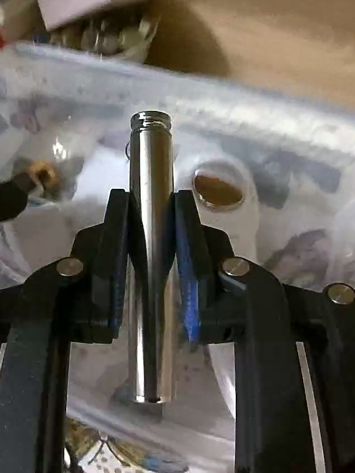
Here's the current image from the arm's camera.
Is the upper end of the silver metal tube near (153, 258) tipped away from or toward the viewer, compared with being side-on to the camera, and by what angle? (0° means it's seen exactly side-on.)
away by 3 deg
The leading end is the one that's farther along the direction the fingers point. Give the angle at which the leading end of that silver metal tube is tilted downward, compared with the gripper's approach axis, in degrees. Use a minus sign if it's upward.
-49
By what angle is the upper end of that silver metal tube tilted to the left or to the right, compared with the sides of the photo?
0 deg
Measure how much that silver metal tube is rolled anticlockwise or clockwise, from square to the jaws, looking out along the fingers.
0 deg
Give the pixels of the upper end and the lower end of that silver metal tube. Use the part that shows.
(153, 111) and (153, 403)
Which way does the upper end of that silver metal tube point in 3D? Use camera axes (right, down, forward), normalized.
x=-0.02, y=-0.99, z=0.11
